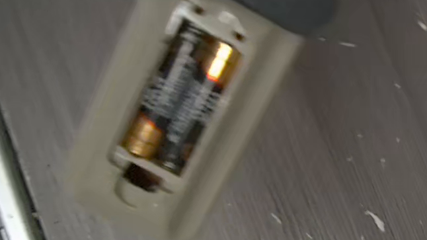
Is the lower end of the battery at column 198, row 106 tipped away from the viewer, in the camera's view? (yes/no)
Yes
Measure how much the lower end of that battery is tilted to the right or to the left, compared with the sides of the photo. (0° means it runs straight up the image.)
28° to the left
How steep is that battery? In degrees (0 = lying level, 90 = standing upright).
25°
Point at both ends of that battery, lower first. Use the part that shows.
column 166, row 168 and column 230, row 45
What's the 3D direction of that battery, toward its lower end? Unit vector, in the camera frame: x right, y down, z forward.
(-0.47, 0.85, 0.25)
